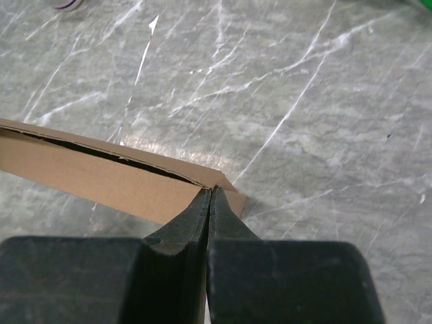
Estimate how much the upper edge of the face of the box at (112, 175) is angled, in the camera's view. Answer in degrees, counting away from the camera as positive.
1
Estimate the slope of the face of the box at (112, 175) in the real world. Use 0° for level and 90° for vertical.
6°.
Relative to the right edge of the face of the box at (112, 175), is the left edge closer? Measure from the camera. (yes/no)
No.
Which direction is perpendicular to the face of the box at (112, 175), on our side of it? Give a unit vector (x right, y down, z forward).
[-0.25, -0.06, -0.97]
